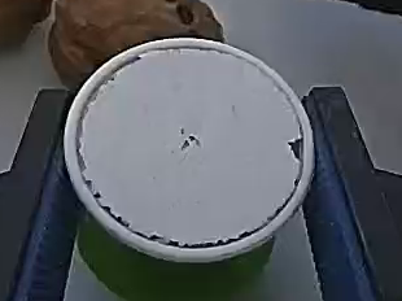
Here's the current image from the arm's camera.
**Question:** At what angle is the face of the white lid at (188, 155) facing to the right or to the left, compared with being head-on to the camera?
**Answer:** Right by 4 degrees.

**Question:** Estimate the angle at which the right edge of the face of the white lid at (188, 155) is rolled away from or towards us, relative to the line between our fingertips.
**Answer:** Away by 3 degrees.

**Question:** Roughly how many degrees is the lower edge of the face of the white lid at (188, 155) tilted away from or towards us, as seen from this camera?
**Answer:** Towards by 25 degrees.

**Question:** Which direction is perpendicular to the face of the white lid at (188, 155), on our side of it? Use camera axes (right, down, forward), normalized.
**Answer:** [0.07, -0.43, -0.90]

